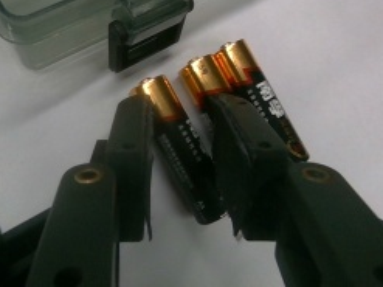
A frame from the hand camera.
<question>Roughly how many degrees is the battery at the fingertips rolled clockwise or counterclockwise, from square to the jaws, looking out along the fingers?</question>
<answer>23 degrees counterclockwise.</answer>
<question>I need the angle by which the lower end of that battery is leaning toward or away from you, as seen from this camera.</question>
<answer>4 degrees away from me.</answer>
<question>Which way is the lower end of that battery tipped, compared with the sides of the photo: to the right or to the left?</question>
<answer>To the right.</answer>
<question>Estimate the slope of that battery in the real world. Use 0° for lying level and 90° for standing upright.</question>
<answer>0 degrees.</answer>
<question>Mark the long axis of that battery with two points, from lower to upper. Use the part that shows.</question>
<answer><211, 222> and <153, 75></answer>
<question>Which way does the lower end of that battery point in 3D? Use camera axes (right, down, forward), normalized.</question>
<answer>[0.36, 0.93, 0.06]</answer>
